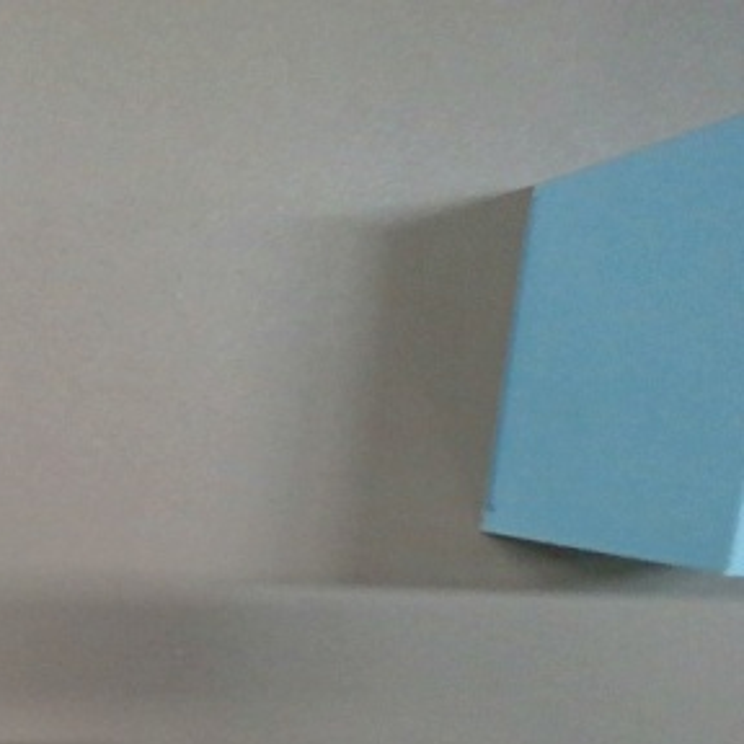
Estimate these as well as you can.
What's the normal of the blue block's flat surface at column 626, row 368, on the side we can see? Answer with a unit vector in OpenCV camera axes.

x=-0.90, y=-0.09, z=-0.43

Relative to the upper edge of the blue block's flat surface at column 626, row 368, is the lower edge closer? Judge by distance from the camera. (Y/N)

Y

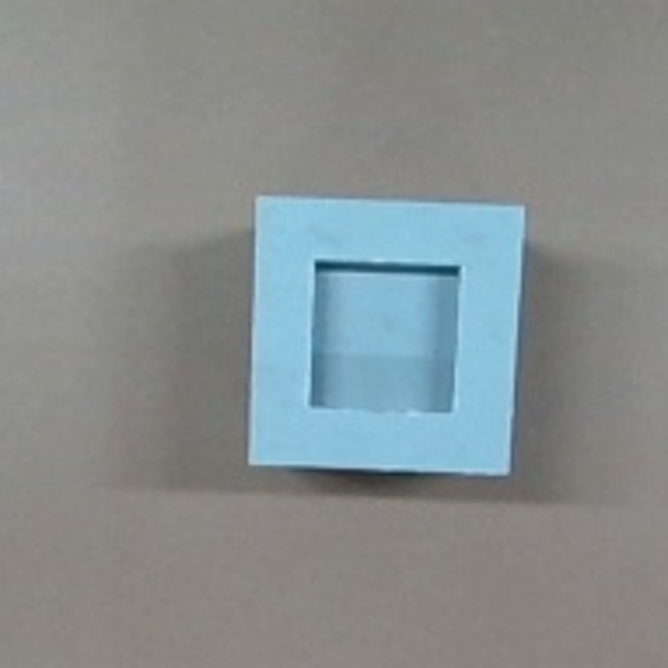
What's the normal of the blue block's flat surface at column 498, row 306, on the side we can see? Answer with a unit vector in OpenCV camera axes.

x=-0.01, y=-0.01, z=-1.00

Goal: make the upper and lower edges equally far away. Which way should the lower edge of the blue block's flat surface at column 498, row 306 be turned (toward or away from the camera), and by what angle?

Turn it 2 degrees away from the camera.

